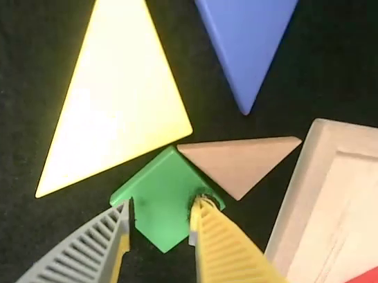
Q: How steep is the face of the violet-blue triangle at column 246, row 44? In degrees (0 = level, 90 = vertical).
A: 3°
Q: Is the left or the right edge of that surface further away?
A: the right edge
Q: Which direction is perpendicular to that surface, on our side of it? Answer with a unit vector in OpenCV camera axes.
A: (0.09, 0.31, -0.95)
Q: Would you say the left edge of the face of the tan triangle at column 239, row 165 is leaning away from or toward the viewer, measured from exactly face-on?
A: toward the viewer
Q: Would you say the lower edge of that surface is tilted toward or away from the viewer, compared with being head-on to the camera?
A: away from the viewer
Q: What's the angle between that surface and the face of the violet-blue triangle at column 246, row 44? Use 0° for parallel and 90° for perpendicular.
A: 8°
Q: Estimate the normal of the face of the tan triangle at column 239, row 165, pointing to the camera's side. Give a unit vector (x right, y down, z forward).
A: (0.23, 0.27, -0.93)
